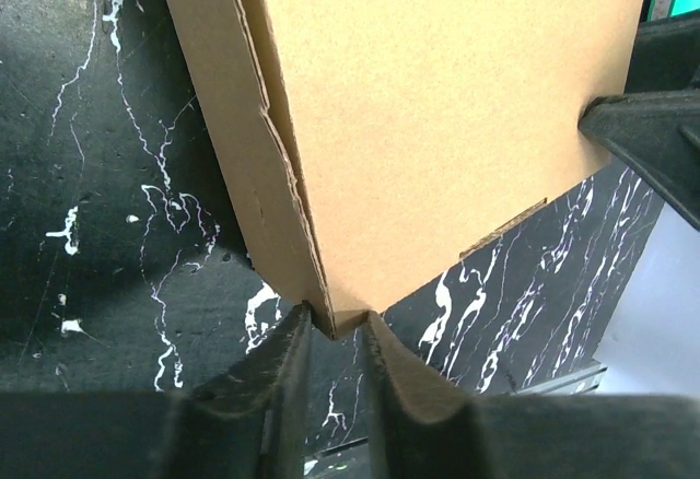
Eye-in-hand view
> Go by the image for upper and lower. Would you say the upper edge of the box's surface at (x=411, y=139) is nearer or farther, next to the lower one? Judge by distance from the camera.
Nearer.
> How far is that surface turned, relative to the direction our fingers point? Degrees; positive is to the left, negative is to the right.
-41
